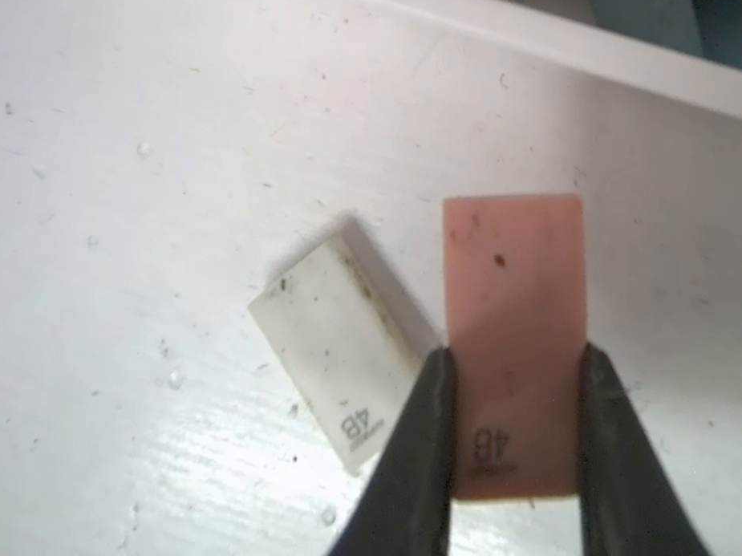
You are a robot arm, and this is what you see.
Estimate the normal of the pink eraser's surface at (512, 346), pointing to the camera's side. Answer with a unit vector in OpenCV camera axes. x=-0.23, y=0.14, z=-0.96
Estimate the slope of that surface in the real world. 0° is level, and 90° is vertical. 4 degrees.
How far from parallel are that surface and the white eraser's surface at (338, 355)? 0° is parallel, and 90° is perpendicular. 3 degrees.
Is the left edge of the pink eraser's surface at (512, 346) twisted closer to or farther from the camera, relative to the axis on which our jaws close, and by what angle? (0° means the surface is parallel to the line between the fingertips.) 1 degree closer to the camera.
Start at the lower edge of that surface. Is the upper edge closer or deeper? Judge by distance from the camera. Closer.
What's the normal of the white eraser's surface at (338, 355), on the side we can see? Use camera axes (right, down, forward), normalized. x=-0.25, y=0.19, z=-0.95
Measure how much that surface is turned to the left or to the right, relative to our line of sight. 18 degrees to the left.
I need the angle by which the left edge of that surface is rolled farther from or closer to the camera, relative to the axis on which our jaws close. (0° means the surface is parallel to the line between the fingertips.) 0 degrees.
